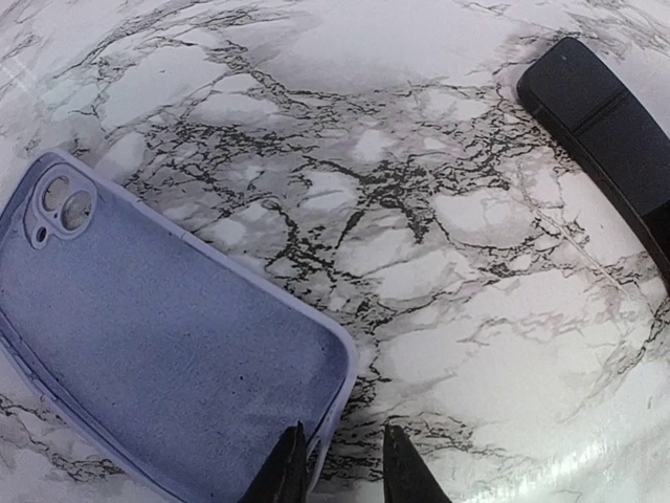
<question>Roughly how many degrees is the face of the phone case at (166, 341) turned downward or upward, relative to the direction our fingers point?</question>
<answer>up by 37 degrees</answer>
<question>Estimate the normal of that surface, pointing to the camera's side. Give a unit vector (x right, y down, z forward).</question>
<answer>x=0.06, y=-0.24, z=-0.97</answer>
